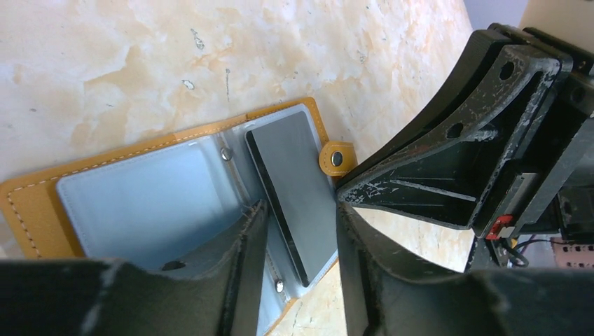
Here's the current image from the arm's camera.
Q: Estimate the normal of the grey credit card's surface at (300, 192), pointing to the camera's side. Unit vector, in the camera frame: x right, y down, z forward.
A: [0.72, -0.19, -0.67]
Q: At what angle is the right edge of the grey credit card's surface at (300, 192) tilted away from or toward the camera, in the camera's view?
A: 47° away from the camera
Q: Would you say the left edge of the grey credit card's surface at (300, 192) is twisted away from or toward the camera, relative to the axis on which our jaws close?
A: toward the camera
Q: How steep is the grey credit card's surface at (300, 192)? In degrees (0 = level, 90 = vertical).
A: 3°
